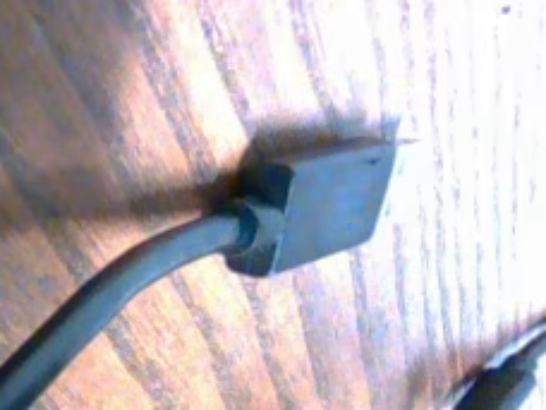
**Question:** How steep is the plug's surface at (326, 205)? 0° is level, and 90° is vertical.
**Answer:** 2°

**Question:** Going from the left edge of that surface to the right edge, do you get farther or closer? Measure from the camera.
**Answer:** Farther

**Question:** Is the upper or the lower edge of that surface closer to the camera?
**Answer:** The upper edge

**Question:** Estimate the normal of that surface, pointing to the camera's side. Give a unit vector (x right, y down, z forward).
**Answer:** (0.86, 0.28, -0.43)

